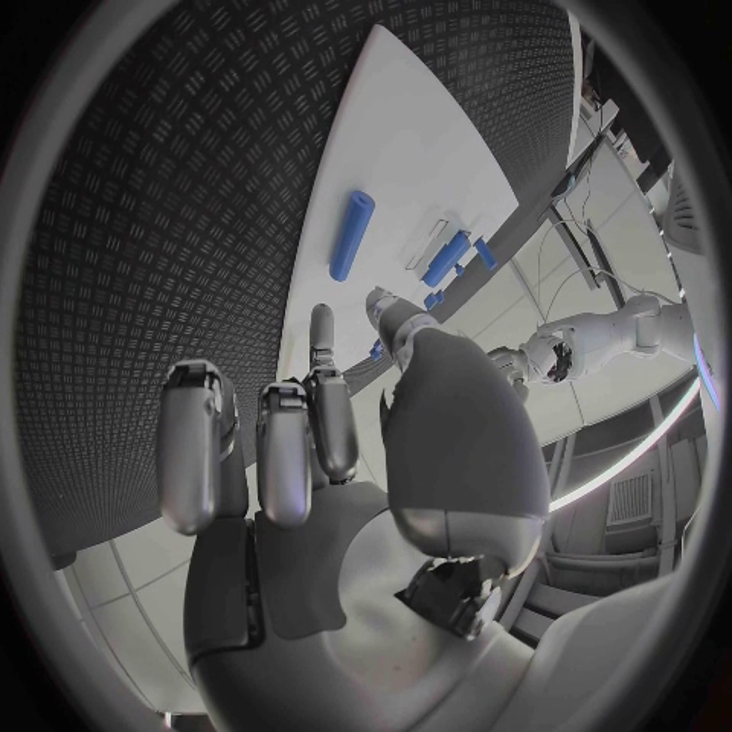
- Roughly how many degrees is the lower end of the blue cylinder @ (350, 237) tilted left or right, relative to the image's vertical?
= Left by 19 degrees.
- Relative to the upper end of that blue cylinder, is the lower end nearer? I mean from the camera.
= No.
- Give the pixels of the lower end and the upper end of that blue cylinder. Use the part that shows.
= (335, 280) and (365, 193)
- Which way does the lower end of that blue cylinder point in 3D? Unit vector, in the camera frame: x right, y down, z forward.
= (-0.37, 0.39, 0.84)
